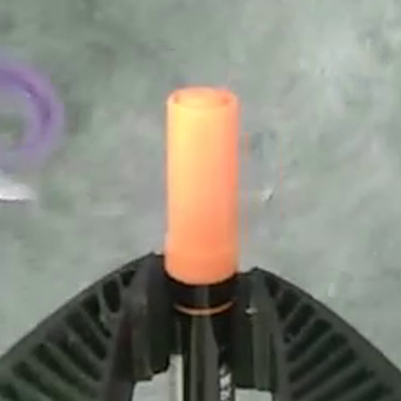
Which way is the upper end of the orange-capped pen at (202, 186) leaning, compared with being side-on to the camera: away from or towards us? towards us
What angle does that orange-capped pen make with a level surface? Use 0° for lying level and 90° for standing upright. 10°
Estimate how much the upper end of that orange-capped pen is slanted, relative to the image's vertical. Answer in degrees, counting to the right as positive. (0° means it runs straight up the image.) 2
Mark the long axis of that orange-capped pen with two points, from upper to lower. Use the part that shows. (205, 88) and (198, 285)
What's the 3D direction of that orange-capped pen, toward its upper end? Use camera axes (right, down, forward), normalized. x=0.03, y=-0.93, z=-0.37
